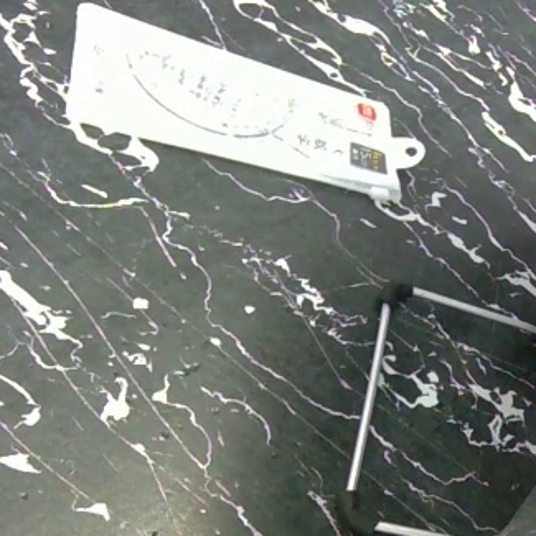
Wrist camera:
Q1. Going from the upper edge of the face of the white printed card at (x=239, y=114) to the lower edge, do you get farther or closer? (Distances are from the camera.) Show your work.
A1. Normal (right, down, forward): (0.25, -0.55, -0.79)
Result: Closer.

